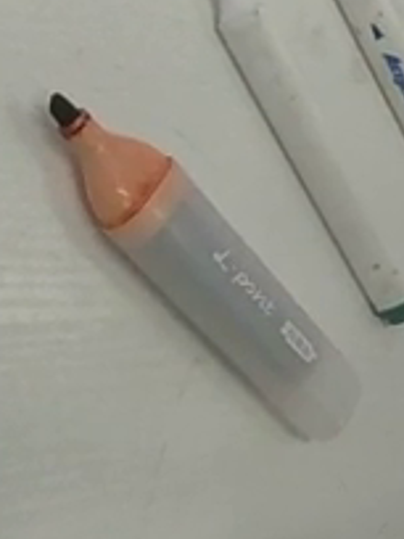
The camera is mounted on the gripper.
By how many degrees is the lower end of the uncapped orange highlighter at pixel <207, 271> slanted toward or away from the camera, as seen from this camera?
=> 23 degrees away.
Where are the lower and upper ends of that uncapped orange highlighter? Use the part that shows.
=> <345, 427> and <51, 96>
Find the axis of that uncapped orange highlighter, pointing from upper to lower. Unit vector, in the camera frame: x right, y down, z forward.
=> [0.61, 0.70, 0.38]
